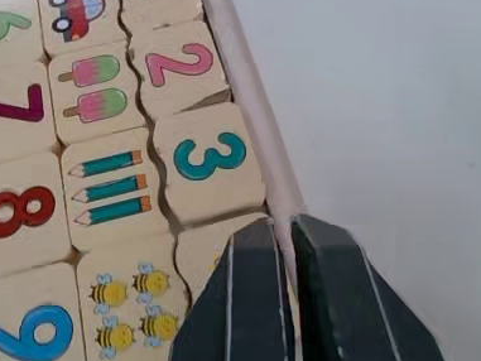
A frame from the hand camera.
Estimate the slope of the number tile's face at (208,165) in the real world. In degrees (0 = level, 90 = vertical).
2°.
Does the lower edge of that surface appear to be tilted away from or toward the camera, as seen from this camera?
Toward.
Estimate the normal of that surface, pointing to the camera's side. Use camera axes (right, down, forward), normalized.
(-0.02, -0.43, -0.90)
